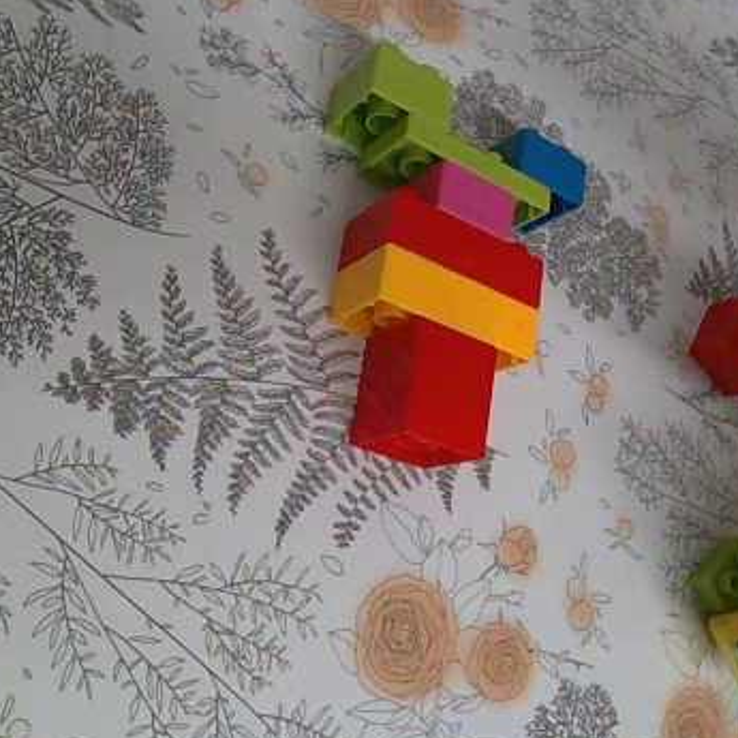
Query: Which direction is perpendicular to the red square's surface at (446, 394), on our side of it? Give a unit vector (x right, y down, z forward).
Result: [0.51, -0.19, -0.84]
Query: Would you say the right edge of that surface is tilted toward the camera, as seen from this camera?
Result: No
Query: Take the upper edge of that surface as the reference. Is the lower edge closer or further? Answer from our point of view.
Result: Closer
